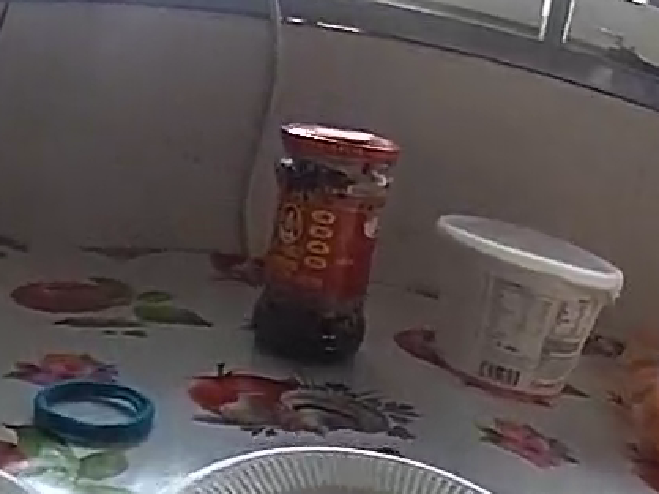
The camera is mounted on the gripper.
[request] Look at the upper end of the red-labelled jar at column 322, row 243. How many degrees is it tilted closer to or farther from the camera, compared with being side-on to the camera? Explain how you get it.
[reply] Ends: upper column 338, row 126; lower column 304, row 361
Axis, lower to upper (right, down, forward): x=0.15, y=-0.96, z=-0.25
Result: 14° closer to the camera
